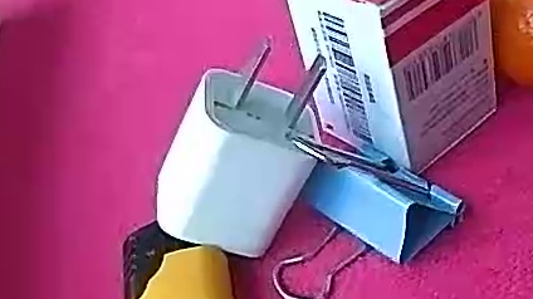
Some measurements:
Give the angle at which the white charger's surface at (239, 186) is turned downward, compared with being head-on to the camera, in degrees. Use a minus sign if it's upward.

32

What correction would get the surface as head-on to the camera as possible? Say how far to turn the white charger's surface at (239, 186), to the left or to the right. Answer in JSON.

{"turn": "left", "degrees": 9}

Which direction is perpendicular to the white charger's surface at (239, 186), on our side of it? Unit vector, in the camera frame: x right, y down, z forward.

(0.15, 0.49, -0.86)

